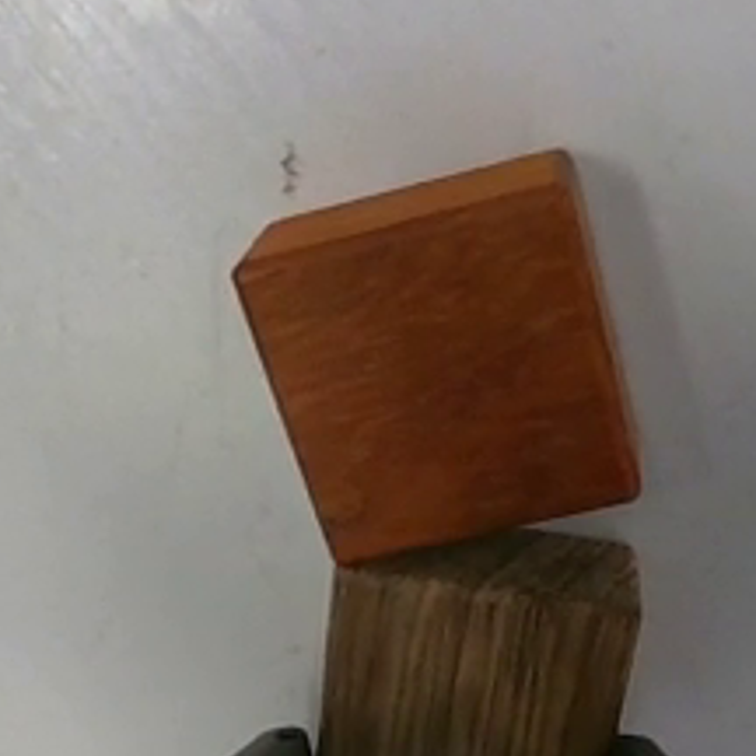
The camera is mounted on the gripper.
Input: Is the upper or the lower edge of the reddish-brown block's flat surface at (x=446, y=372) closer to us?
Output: the upper edge
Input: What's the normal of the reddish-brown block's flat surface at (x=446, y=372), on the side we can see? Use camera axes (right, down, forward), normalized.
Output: [-0.13, 0.33, -0.93]
